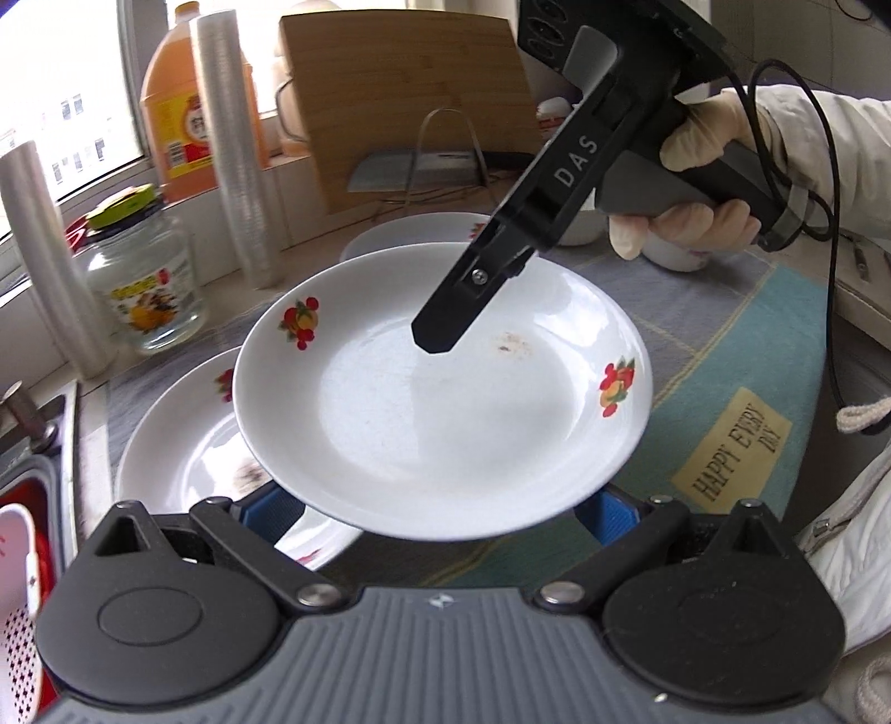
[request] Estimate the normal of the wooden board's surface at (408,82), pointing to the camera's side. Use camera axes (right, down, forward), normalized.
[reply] (0.58, 0.20, -0.79)
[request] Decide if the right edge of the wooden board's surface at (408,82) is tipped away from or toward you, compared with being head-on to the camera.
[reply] Away.
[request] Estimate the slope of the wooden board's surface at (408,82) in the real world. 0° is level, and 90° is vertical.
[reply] 71°.
